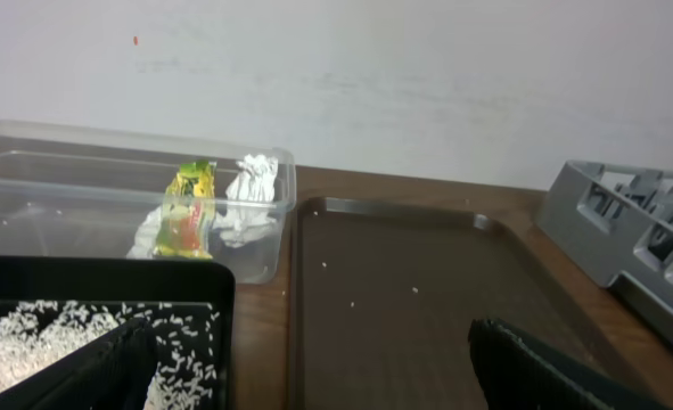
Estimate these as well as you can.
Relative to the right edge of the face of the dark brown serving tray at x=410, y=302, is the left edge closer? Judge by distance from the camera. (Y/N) Y
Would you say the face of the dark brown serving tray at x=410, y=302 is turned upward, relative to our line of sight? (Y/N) Y
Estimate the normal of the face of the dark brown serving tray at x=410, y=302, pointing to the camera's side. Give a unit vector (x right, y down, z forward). x=0.17, y=-0.86, z=-0.49
